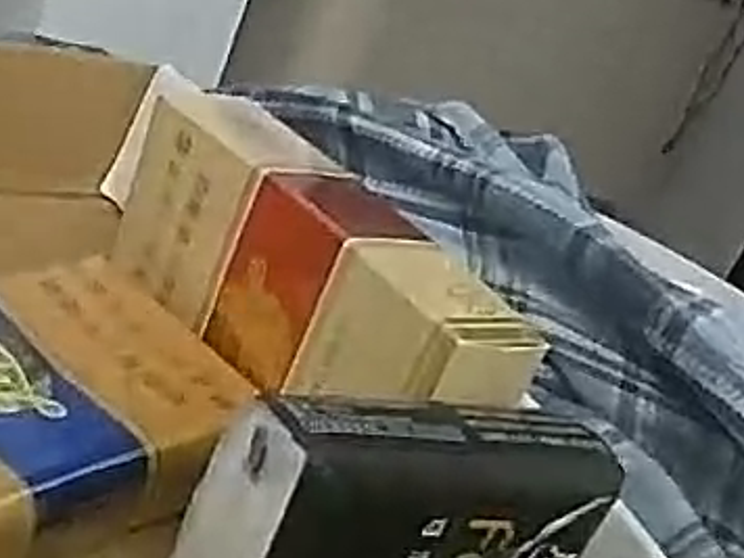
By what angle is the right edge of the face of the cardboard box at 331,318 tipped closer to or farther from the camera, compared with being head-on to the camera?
Closer to the camera by 46 degrees
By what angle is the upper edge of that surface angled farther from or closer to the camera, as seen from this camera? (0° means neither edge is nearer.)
Farther from the camera by 2 degrees
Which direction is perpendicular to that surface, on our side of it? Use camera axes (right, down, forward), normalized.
(-0.70, -0.05, -0.72)
